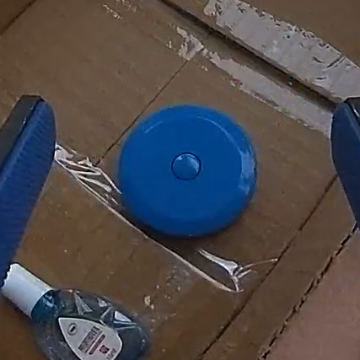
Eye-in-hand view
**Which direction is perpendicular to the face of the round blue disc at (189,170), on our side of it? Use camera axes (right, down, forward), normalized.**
(-0.11, -0.24, -0.96)

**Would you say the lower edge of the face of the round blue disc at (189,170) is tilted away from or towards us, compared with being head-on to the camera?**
Towards.

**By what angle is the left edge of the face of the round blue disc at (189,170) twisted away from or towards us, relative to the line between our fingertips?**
Away by 5°.

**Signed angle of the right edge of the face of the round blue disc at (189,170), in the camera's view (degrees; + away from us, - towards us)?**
-6

